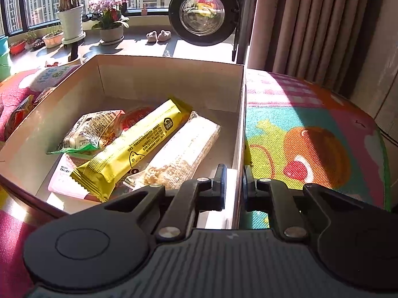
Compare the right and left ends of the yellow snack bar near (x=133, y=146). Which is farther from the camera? The right end
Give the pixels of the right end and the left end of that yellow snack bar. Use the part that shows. (x=185, y=102) and (x=83, y=192)
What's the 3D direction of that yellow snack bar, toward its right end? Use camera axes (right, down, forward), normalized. x=0.47, y=-0.58, z=0.67
